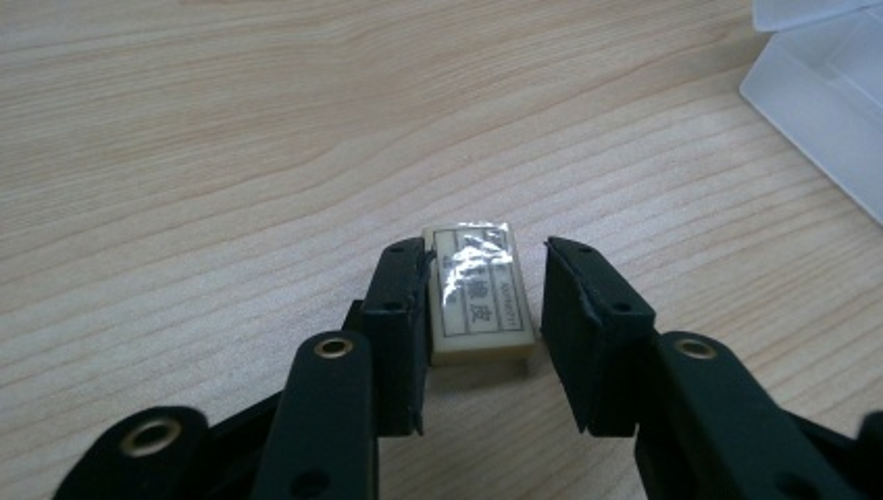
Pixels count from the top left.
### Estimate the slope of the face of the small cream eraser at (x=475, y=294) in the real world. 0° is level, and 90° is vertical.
2 degrees

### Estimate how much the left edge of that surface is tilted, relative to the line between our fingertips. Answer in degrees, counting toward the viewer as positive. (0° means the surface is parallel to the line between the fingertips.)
3

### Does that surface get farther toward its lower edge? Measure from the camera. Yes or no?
no

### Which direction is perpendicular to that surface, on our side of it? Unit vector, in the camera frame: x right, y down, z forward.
(0.05, -0.52, -0.85)

